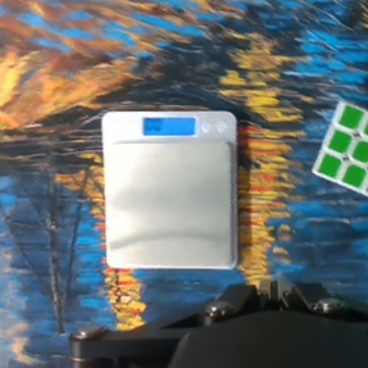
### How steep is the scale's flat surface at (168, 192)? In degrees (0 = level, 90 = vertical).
1°.

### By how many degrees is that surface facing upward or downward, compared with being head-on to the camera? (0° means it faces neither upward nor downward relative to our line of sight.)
Down by 13°.

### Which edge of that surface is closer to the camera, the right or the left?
Right.

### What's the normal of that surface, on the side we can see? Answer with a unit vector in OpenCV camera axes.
x=-0.23, y=0.20, z=-0.95

